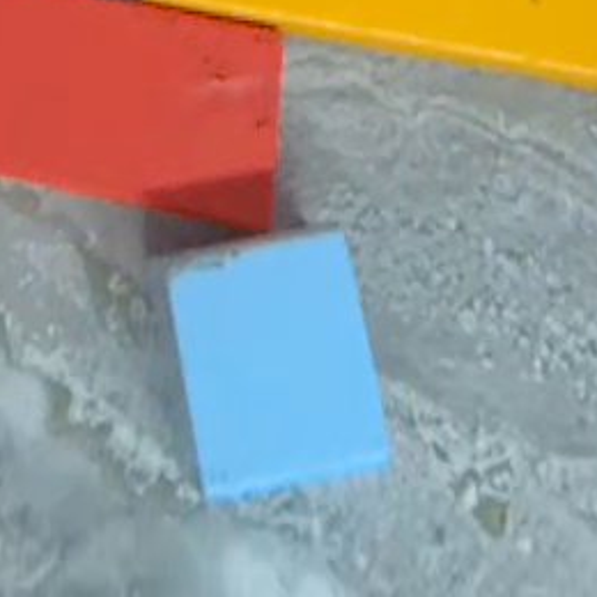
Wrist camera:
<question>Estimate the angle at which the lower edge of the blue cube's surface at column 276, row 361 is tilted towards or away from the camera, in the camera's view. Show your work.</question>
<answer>Normal (right, down, forward): x=0.18, y=0.02, z=-0.98
Result: 3 degrees away</answer>
